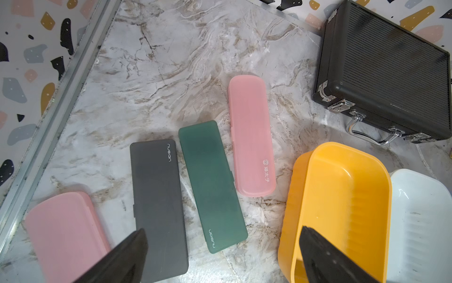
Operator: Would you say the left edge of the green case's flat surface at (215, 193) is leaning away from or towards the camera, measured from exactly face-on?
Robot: towards the camera
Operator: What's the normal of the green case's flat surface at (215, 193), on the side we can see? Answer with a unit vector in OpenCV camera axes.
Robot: (0.23, -0.19, -0.95)
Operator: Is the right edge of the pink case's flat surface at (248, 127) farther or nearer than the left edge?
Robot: farther
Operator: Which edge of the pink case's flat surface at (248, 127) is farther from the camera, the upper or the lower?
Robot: the upper edge
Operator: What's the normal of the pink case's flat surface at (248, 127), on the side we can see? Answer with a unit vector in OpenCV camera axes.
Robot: (0.15, -0.13, -0.98)
